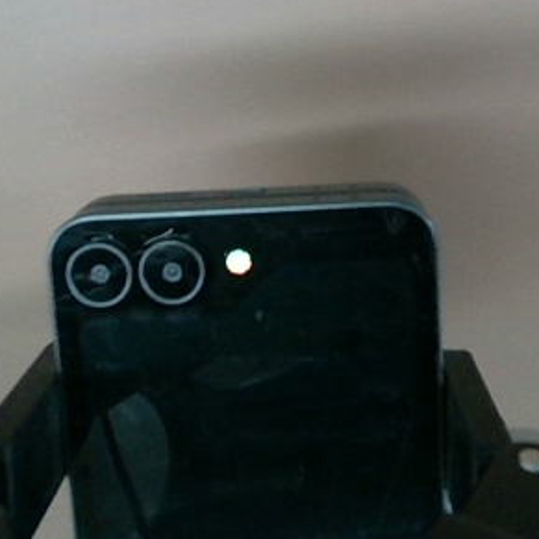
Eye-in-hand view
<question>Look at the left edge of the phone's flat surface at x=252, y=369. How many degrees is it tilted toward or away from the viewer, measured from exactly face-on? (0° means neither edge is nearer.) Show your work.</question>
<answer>Normal (right, down, forward): [-0.03, 0.33, -0.94]
Result: 3 deg away from the viewer</answer>
